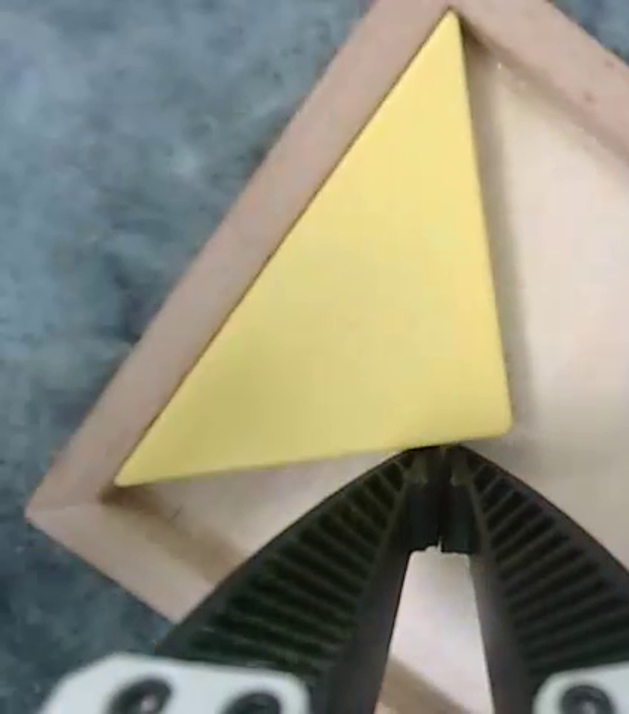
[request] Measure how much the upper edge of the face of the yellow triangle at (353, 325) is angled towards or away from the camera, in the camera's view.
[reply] 4 degrees towards the camera
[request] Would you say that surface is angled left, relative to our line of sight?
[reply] Yes
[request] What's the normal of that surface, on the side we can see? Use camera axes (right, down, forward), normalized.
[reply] (-0.29, 0.11, -0.95)
